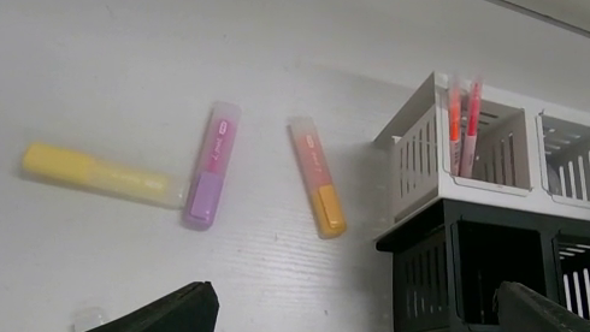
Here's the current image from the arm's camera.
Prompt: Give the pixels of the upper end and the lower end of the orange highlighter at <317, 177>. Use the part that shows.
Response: <298, 117> and <336, 236>

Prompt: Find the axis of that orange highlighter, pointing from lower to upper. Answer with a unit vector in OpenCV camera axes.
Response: [-0.27, -0.88, 0.39]

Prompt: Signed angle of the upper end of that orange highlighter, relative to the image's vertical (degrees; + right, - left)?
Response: -18

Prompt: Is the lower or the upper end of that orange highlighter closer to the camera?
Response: Lower.

